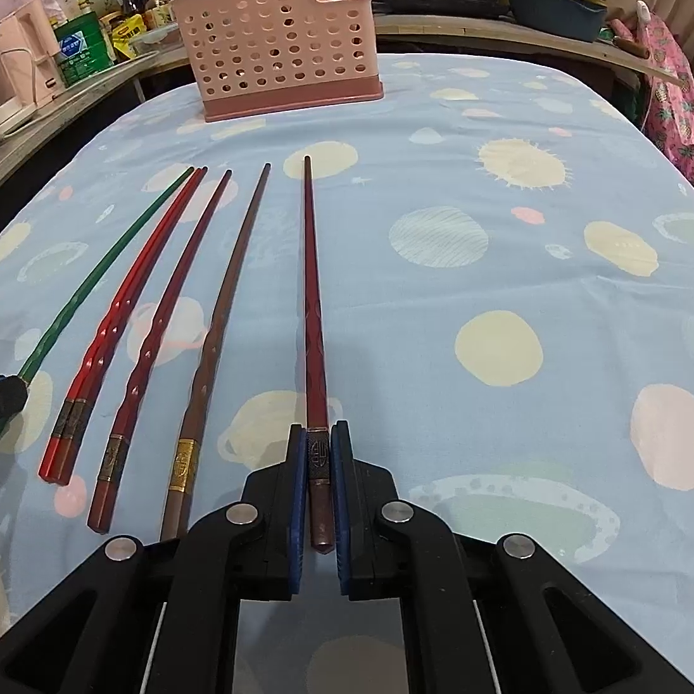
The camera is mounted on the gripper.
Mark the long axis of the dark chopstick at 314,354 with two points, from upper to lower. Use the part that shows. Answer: 306,156 and 323,553
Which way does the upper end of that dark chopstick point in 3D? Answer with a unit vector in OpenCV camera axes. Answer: (-0.09, -0.77, 0.63)
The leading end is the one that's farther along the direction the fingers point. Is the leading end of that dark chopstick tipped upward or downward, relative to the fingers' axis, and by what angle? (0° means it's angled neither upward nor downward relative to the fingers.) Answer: up by 35°
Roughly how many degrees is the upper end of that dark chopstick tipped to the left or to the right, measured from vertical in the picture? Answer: left by 2°
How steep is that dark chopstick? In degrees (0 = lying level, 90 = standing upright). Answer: 3°
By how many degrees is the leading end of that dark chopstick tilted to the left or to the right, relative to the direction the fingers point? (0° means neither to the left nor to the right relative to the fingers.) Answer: left by 3°
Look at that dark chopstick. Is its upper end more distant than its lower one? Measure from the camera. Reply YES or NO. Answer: YES
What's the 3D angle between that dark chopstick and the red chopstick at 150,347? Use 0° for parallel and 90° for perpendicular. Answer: 7°
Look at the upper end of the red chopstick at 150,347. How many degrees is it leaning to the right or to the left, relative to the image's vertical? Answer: right by 20°
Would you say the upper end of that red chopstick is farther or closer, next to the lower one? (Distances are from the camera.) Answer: farther
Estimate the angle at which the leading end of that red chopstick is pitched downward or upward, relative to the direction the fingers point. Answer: up by 38°
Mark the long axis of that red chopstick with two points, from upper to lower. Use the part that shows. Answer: 230,170 and 96,531
